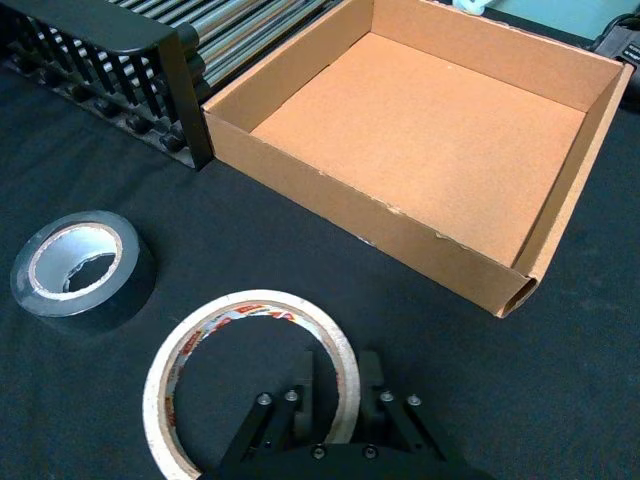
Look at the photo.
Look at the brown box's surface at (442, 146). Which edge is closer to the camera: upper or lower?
lower
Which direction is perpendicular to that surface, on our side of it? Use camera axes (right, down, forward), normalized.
(0.00, -0.56, -0.83)
